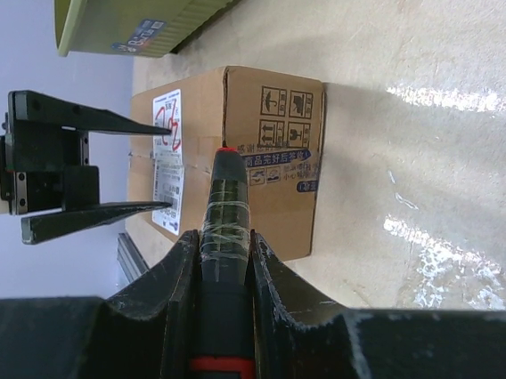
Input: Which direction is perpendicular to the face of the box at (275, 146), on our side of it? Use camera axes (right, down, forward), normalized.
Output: (0.56, 0.16, -0.81)
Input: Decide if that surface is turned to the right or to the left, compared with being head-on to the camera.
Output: Right.
